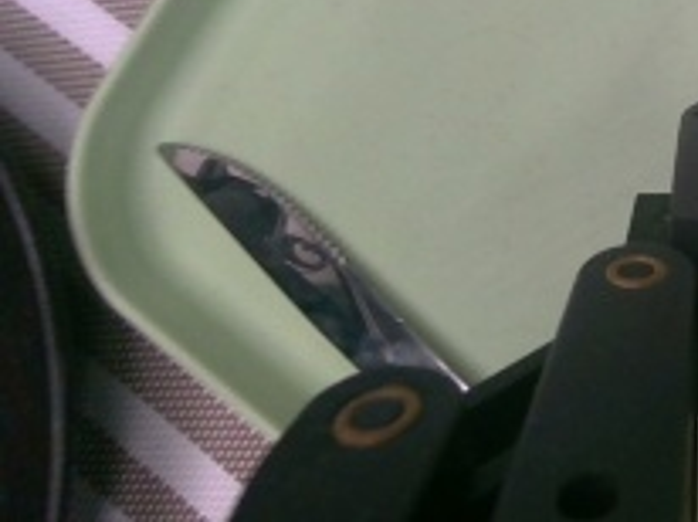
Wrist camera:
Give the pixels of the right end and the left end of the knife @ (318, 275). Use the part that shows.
(450, 401) and (174, 137)
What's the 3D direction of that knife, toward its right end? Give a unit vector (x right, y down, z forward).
x=0.64, y=0.66, z=-0.39
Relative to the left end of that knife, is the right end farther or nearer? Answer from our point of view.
Nearer
